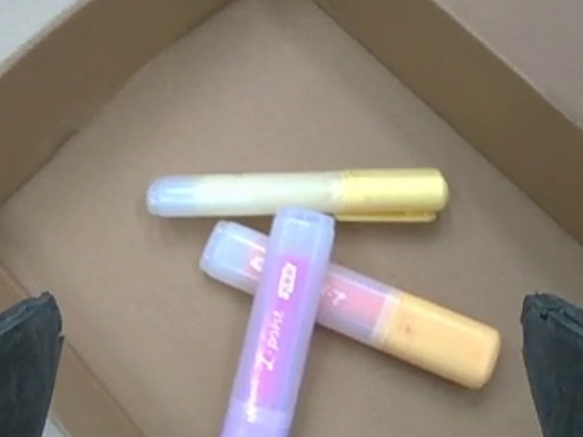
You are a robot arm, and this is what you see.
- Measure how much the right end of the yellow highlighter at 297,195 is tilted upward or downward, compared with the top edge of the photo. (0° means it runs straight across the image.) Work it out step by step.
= Ends: right 446,196; left 147,193
Result: 0°
